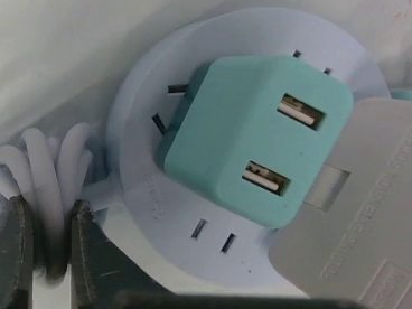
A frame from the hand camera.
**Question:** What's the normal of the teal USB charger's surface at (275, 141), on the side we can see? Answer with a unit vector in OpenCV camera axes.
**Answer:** x=0.34, y=0.17, z=-0.92

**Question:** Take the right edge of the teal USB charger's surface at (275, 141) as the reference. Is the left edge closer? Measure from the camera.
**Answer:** Yes.

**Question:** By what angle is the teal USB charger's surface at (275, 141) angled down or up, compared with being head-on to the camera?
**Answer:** Down by 9 deg.

